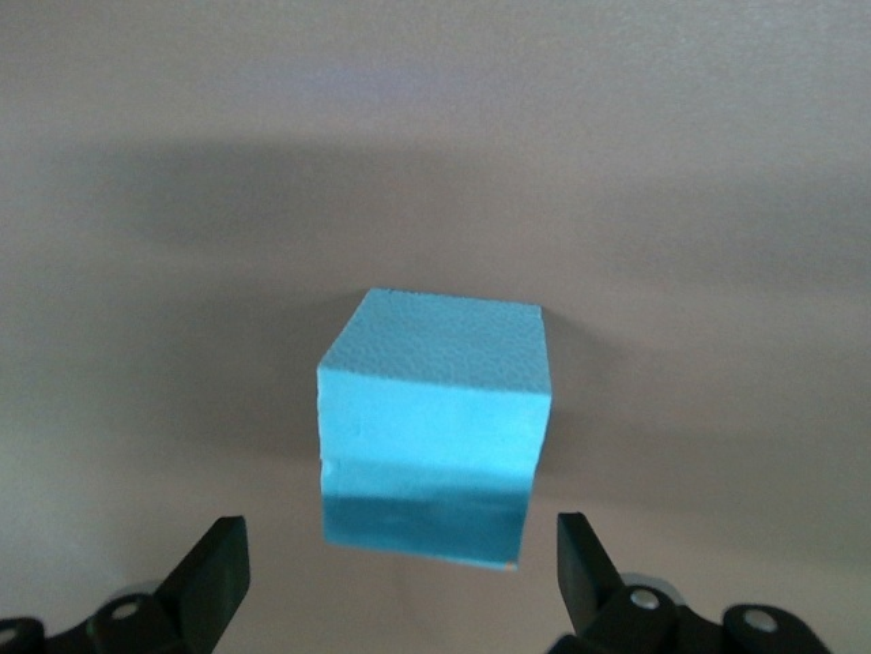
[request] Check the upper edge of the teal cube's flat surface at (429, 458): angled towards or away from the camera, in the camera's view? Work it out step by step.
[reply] Normal (right, down, forward): (-0.11, 0.38, -0.92)
Result: Towards
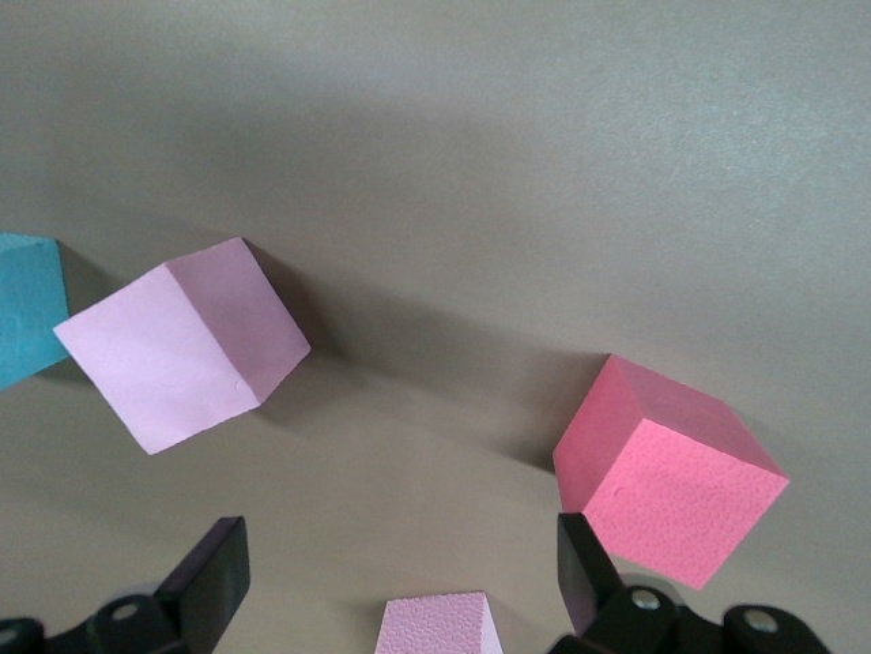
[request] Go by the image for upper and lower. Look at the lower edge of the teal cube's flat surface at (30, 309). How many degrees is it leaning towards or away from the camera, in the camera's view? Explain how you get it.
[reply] Normal (right, down, forward): (1.00, -0.01, -0.01)
Result: Towards by 2 degrees
